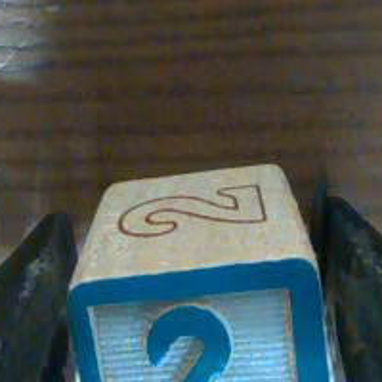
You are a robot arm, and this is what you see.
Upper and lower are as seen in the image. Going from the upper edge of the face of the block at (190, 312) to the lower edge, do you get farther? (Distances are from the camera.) Yes
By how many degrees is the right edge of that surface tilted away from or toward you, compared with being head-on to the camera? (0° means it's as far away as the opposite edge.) 0 deg
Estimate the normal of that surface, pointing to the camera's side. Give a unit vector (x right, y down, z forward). x=0.00, y=0.36, z=-0.93
